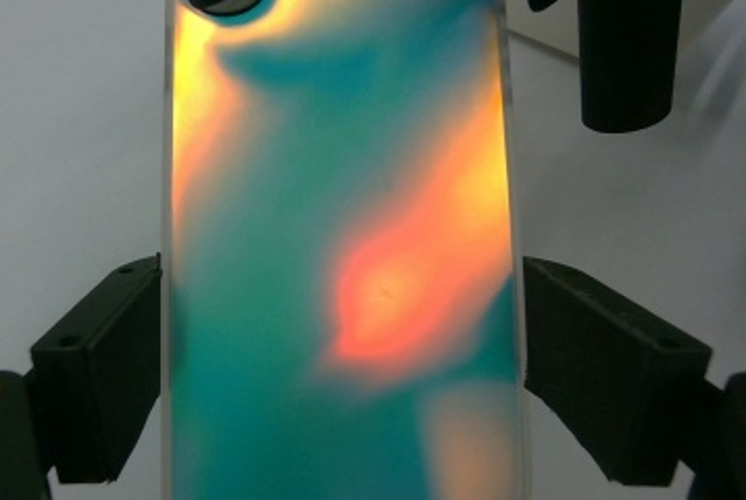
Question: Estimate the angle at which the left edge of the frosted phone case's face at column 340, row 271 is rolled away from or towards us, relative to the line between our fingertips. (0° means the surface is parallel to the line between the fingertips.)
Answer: Towards by 1 degree

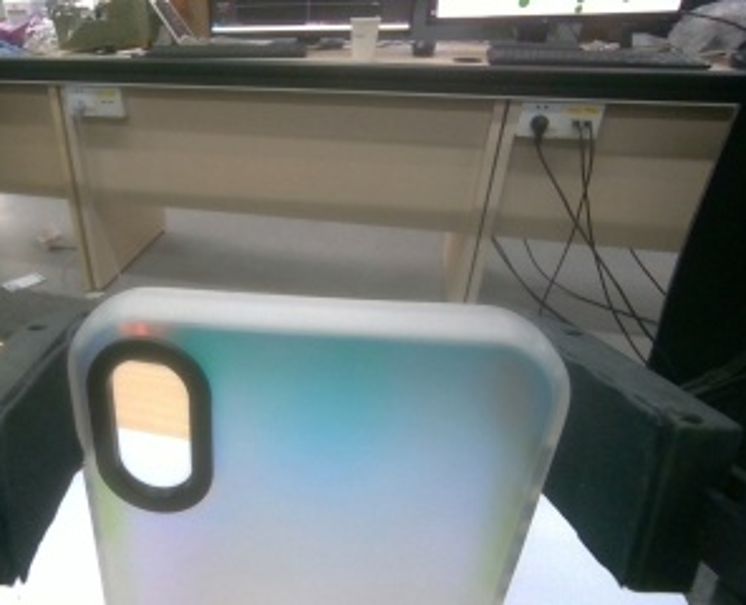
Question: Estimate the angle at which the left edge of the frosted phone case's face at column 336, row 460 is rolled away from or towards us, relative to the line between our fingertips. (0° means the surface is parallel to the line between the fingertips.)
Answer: Away by 5 degrees

